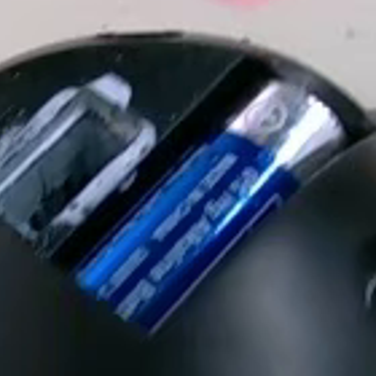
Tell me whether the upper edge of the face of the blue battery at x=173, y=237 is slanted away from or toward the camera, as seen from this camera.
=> away
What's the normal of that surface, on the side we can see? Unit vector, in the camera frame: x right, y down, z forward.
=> x=-0.02, y=-0.55, z=-0.84
